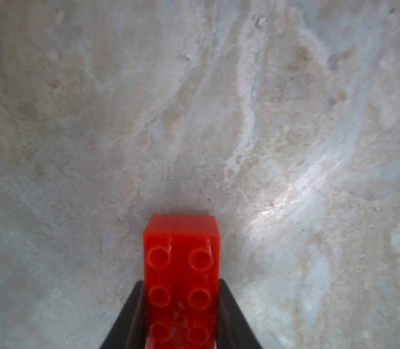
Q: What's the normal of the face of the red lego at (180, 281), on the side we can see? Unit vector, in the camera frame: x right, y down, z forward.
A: (0.05, 0.10, -0.99)
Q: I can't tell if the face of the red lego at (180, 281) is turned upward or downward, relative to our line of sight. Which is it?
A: down
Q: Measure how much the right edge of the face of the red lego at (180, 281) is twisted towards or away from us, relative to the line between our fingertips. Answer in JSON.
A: {"direction": "towards", "degrees": 4}
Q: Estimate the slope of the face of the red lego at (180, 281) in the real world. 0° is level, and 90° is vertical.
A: 4 deg
